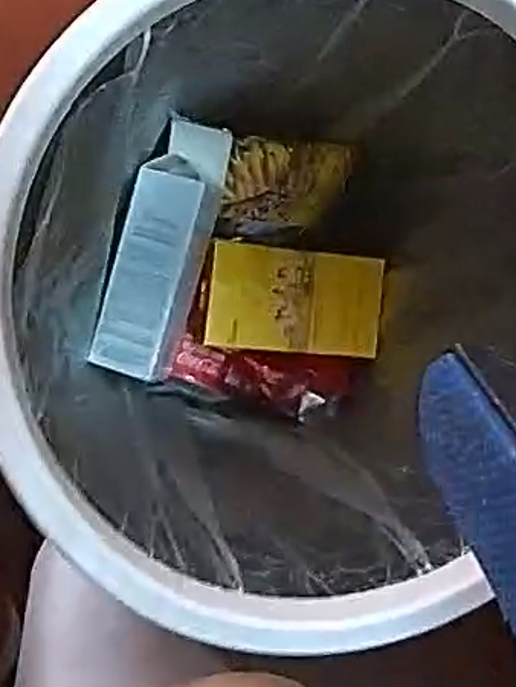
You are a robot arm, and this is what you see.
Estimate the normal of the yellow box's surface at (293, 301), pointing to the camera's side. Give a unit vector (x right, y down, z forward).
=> x=0.33, y=0.09, z=-0.94
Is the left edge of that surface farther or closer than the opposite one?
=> closer
